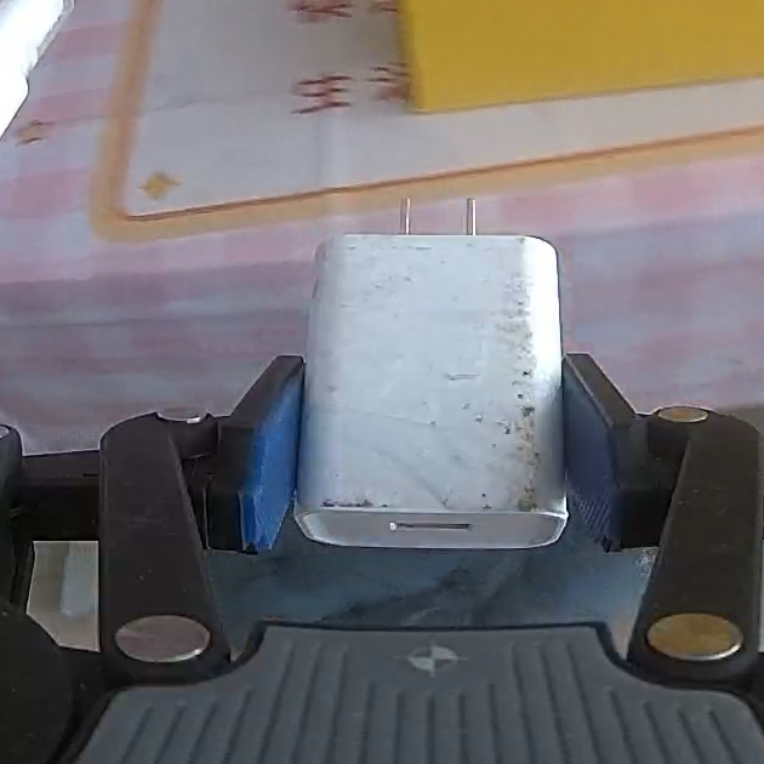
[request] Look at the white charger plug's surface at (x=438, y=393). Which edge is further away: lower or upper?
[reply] Upper.
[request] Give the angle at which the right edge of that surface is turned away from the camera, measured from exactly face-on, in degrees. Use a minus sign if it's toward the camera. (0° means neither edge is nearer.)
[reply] 0
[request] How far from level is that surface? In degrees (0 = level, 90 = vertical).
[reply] 6 deg.
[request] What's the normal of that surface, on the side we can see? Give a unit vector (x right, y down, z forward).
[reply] [-0.05, -0.42, -0.91]
